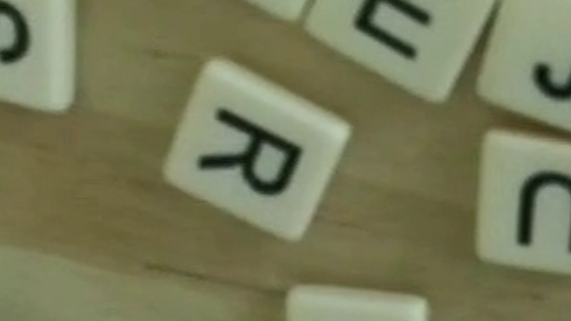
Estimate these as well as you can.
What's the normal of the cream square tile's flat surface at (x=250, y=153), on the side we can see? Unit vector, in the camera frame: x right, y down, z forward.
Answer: x=-0.34, y=0.36, z=-0.87
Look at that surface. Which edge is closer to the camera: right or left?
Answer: the right edge
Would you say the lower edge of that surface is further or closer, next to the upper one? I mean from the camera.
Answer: further
